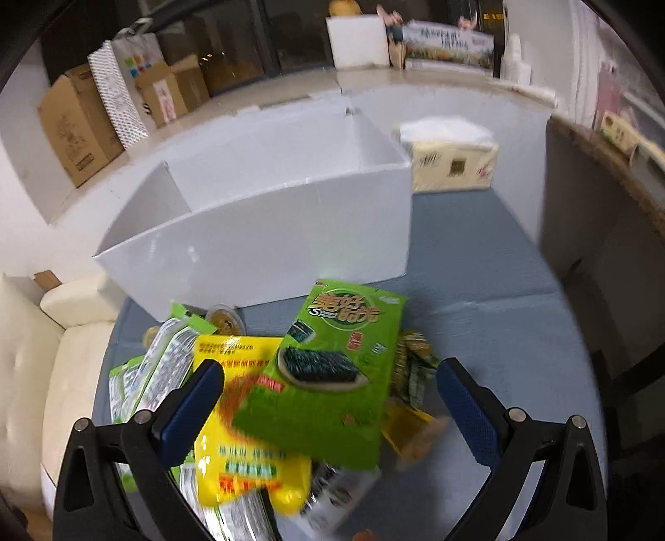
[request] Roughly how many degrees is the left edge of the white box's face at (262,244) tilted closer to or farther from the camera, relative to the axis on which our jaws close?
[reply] 7° closer to the camera
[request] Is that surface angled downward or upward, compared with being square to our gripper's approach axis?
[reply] downward
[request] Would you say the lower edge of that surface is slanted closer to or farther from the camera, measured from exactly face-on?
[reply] farther from the camera
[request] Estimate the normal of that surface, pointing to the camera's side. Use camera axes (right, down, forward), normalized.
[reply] (0.13, 0.75, -0.64)
